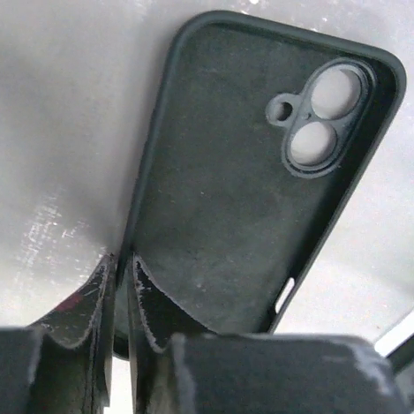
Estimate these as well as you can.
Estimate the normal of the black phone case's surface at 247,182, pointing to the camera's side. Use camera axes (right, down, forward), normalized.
(0.16, 0.43, -0.89)

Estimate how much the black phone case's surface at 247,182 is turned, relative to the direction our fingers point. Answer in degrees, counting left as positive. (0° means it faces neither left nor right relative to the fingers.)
2

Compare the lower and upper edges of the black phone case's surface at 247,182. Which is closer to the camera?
upper

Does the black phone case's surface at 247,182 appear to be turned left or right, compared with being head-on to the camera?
right

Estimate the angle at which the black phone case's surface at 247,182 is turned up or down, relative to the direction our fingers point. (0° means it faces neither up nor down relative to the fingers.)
up by 23 degrees

